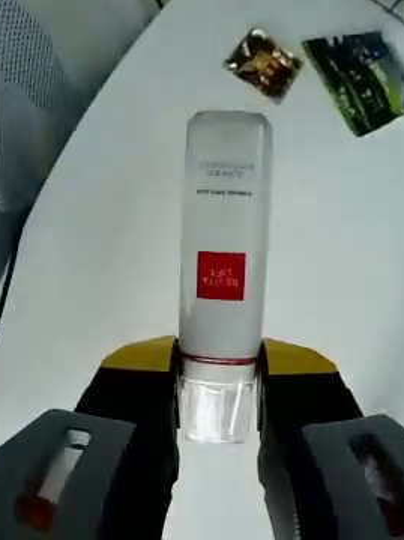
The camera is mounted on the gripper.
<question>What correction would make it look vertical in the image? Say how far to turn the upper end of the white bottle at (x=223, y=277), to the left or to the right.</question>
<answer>turn it to the left by 3 degrees</answer>
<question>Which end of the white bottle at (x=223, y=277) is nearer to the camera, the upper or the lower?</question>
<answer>the upper end</answer>
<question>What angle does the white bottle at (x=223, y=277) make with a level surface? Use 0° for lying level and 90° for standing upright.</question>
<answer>9 degrees</answer>
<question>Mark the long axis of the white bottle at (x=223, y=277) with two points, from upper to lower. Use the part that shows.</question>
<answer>(x=231, y=111) and (x=212, y=441)</answer>
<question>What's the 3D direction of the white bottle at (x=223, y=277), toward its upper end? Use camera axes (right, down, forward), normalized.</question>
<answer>(0.05, -0.98, -0.18)</answer>
